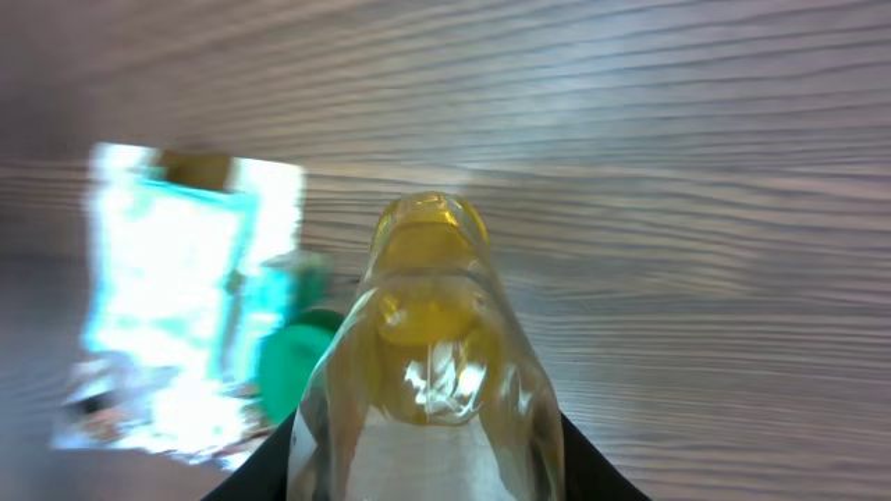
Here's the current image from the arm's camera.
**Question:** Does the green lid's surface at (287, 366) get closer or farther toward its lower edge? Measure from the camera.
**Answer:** farther

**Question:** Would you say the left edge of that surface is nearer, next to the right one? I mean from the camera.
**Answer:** no

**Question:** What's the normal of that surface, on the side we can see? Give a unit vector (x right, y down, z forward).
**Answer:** (-0.19, 0.18, -0.96)

